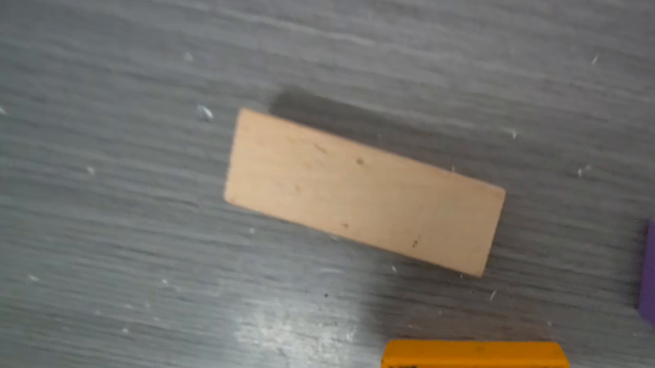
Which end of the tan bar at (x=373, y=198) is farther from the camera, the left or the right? left
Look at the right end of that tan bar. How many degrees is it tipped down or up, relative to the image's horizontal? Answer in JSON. {"direction": "down", "degrees": 19}
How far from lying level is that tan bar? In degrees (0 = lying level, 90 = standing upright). 0°
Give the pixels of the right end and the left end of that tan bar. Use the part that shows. (x=493, y=238) and (x=228, y=149)
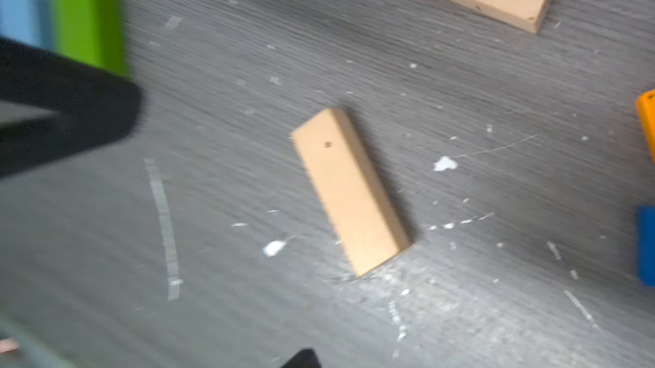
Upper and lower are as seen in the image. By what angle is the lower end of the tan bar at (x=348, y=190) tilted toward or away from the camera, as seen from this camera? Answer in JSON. {"direction": "toward", "degrees": 13}
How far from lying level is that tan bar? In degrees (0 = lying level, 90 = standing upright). 0°
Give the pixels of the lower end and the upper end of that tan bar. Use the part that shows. (x=382, y=264) and (x=314, y=113)
